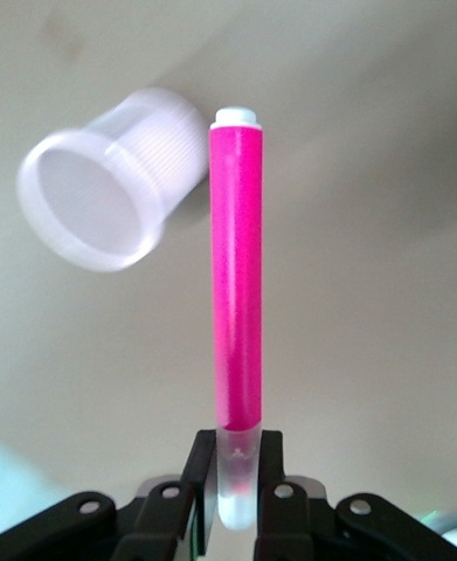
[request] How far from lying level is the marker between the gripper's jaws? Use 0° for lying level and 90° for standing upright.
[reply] 23°.
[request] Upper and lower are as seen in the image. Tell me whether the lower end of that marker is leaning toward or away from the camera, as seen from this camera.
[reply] Away.
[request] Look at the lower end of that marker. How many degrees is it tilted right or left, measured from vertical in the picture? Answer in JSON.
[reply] {"direction": "none", "degrees": 0}
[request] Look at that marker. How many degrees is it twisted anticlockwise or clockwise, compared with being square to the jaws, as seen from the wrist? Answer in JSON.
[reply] {"direction": "clockwise", "degrees": 2}
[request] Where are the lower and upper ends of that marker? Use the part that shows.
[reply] <237, 529> and <235, 107>
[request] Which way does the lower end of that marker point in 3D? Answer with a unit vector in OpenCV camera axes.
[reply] [0.01, 0.97, 0.25]
